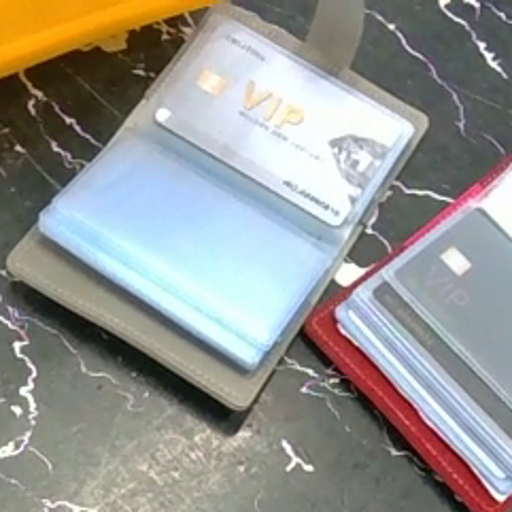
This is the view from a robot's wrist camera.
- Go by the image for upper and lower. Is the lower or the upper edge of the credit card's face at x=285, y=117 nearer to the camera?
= lower
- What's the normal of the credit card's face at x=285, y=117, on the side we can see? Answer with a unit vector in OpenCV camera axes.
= [0.15, -0.47, -0.87]
